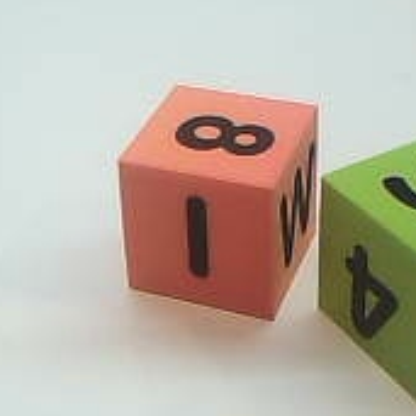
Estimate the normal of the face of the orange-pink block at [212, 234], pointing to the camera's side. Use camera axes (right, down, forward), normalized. (-0.33, 0.54, -0.77)
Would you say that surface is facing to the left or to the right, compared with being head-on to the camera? to the left
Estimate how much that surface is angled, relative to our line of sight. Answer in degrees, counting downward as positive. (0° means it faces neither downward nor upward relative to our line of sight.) 37
